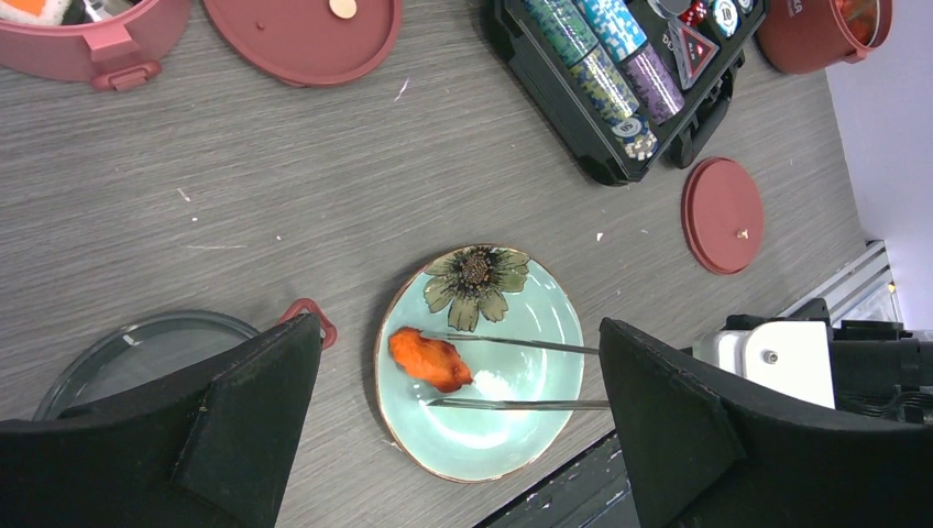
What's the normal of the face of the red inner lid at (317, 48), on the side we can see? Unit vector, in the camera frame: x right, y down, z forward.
(0.39, -0.13, -0.91)

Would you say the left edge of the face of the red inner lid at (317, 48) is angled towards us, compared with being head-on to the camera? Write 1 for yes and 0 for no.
1

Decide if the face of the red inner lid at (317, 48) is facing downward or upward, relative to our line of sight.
Up

